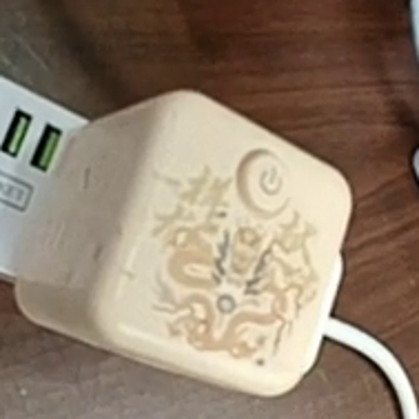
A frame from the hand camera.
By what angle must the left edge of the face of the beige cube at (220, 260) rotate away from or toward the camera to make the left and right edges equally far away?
Turn it 32° away from the camera.
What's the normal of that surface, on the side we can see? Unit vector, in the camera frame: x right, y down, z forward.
(0.52, -0.04, -0.85)
